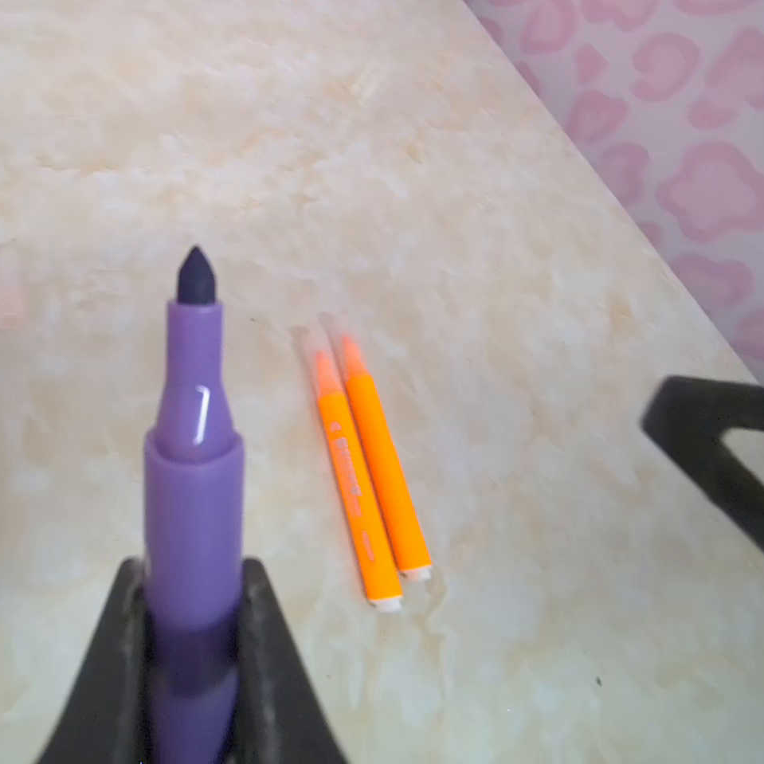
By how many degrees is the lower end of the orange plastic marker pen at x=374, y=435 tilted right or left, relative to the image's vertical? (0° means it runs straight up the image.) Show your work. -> Ends: lower x=418, y=580; upper x=336, y=310
Result: 17° right
